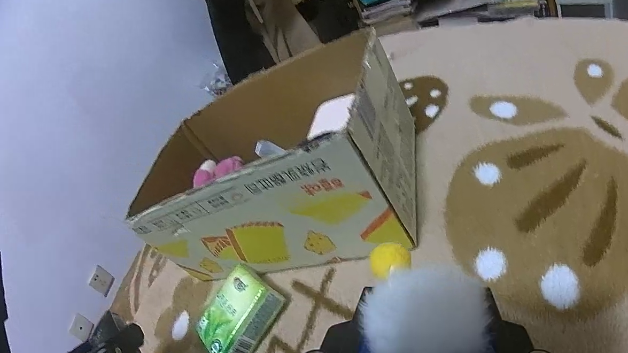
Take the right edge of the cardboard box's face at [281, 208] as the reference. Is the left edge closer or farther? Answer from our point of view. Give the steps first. Normal (right, down, forward): x=-0.16, y=0.73, z=-0.66
Result: Farther.
